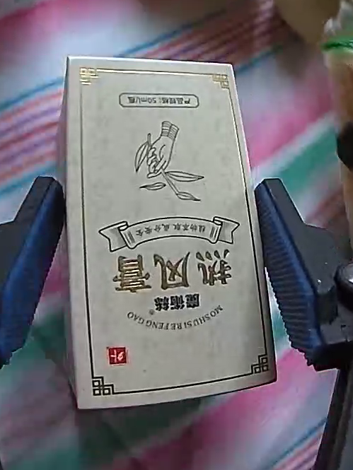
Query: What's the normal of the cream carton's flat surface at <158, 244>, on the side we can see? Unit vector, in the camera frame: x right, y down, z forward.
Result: [0.29, -0.17, -0.94]
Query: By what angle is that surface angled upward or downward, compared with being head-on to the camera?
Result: 9 degrees upward
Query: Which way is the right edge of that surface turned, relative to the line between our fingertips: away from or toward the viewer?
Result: Away from the viewer
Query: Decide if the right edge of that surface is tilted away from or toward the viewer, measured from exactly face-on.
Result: Away from the viewer
